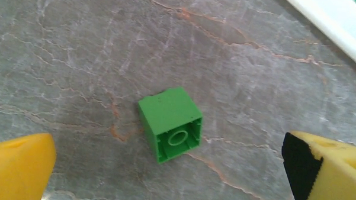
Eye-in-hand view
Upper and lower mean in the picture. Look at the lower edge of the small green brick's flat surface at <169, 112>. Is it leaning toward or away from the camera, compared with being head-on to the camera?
toward

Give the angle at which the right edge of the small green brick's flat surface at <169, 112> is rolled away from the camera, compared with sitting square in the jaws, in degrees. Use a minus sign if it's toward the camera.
4

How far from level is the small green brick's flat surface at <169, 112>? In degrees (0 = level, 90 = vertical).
45 degrees

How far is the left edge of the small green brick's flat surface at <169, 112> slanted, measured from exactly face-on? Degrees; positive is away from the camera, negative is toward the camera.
-5

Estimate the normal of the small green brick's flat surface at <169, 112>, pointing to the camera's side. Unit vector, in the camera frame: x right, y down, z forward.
(0.09, -0.71, -0.70)

